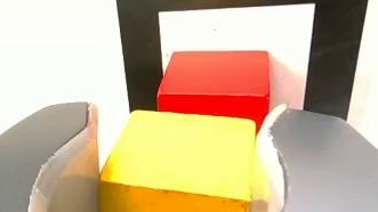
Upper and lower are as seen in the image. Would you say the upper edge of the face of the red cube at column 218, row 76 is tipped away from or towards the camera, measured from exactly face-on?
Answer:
Away from the camera
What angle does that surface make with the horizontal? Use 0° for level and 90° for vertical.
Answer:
87°
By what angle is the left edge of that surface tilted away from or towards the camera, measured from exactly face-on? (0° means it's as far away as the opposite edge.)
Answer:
2° away from the camera
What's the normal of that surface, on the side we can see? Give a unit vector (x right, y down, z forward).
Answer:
[-0.03, -0.90, -0.44]
